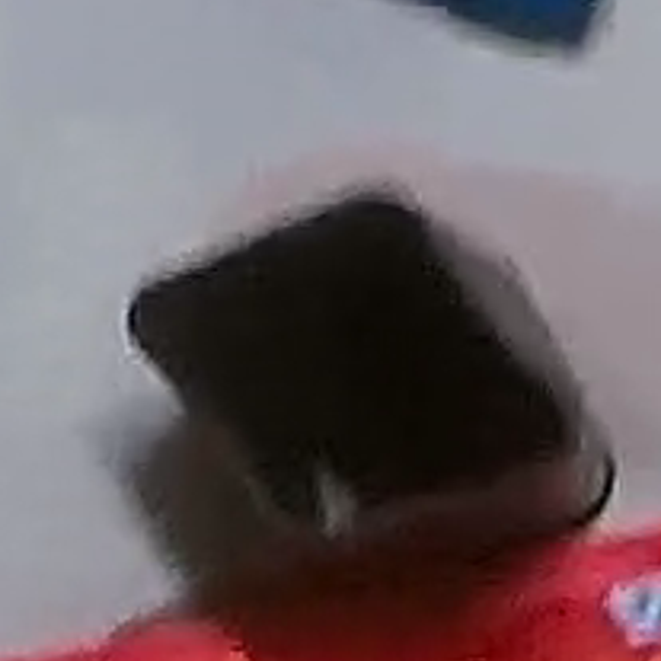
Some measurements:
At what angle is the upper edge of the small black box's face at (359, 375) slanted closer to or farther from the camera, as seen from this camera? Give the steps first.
Normal (right, down, forward): (-0.14, -0.20, -0.97)
Result: 10° farther from the camera
